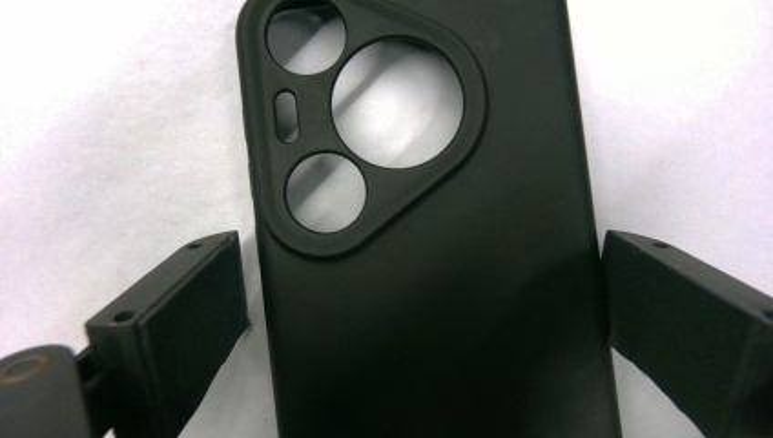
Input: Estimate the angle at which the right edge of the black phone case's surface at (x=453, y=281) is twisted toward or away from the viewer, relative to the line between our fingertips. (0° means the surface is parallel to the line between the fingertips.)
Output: toward the viewer by 1°
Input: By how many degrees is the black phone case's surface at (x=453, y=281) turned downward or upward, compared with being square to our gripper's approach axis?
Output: upward by 18°
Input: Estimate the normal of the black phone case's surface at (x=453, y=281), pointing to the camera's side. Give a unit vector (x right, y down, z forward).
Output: [-0.01, -0.01, -1.00]
